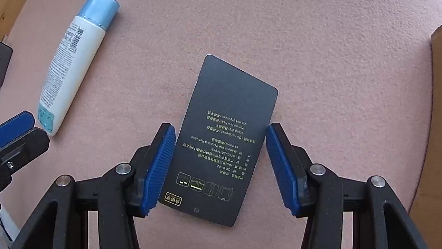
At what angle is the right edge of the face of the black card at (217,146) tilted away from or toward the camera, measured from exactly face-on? 7° away from the camera
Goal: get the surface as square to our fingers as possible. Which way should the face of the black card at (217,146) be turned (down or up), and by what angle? turn it 25° down
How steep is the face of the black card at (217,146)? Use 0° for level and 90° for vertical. 19°
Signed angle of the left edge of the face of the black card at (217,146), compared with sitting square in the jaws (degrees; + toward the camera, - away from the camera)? 7
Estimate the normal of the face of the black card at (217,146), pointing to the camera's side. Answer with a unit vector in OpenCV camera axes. x=0.14, y=0.06, z=-0.99
